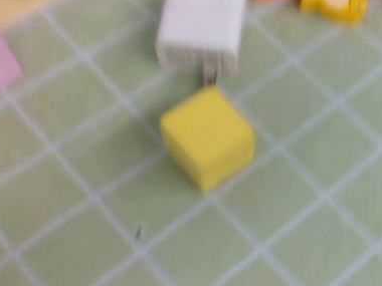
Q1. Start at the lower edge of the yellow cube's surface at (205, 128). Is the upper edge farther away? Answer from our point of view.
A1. yes

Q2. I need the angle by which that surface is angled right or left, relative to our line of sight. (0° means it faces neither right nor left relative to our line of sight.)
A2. 2 degrees left

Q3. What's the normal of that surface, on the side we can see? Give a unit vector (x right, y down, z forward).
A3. x=-0.05, y=-0.42, z=-0.91

